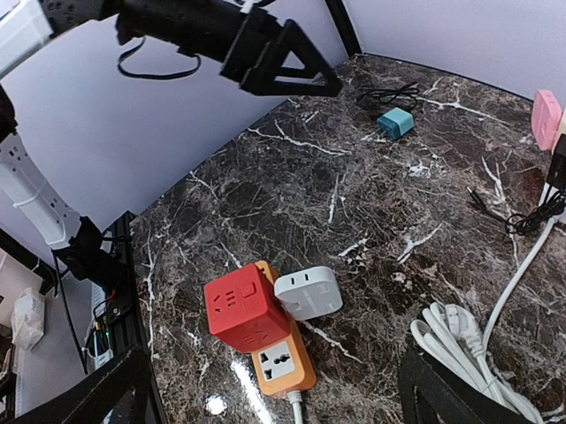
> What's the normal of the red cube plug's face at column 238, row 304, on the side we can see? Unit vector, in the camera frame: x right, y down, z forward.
(-0.36, -0.65, -0.67)
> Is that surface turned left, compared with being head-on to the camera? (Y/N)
Y
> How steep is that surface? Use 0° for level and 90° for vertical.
4°.
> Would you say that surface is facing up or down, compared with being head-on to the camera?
Up.
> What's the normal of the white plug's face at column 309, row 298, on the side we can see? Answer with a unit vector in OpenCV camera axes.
(0.11, 0.66, -0.74)
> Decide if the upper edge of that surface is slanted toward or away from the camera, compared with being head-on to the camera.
Toward.
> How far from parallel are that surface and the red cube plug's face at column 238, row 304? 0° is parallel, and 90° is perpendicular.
88°.
